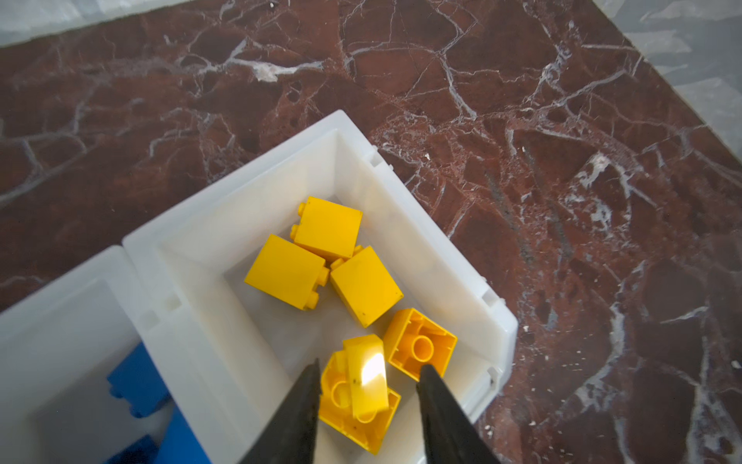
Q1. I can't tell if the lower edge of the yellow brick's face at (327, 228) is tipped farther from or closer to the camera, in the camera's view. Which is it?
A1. Closer

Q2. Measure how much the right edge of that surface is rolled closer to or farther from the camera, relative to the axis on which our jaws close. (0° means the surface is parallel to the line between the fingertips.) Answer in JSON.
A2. {"direction": "farther", "degrees": 7}

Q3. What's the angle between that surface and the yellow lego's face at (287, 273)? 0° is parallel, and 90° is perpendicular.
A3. 1°

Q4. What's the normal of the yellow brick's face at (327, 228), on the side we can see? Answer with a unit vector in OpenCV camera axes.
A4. x=0.14, y=-0.26, z=-0.95

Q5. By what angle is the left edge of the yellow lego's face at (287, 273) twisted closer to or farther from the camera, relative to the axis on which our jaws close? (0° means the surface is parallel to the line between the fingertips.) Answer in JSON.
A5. {"direction": "closer", "degrees": 8}

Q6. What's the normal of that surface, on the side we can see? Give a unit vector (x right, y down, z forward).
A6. x=0.16, y=-0.27, z=-0.95

